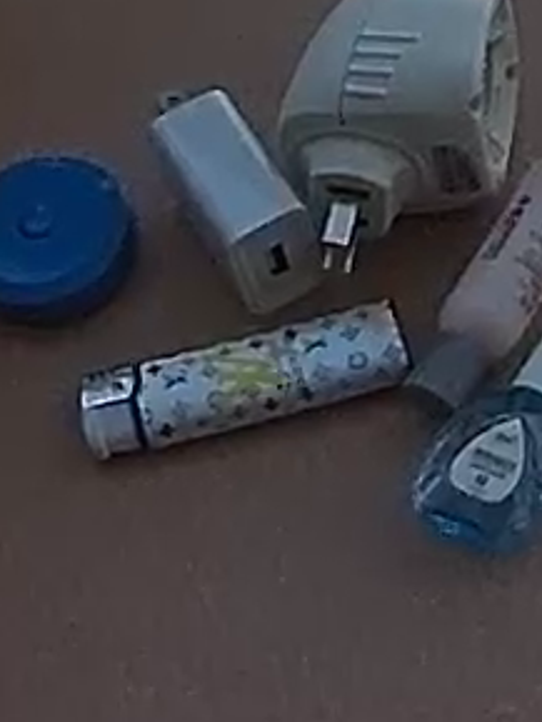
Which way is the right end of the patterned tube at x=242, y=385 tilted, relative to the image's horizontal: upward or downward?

Upward.

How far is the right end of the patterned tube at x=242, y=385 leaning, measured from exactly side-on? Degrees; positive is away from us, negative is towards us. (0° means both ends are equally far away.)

-6

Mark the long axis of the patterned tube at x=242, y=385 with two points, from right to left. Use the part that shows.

x=405, y=339 and x=78, y=427

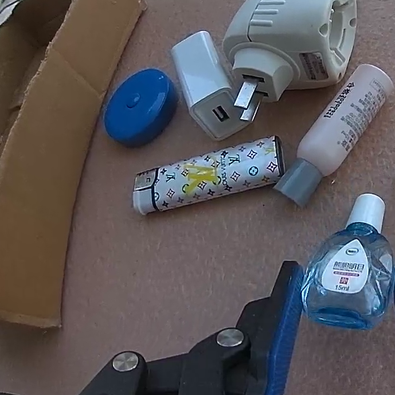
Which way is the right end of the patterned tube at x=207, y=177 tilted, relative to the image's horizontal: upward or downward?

Upward.

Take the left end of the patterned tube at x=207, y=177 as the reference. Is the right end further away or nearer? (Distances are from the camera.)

Nearer.

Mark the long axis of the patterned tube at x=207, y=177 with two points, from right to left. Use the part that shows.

x=283, y=155 and x=131, y=199

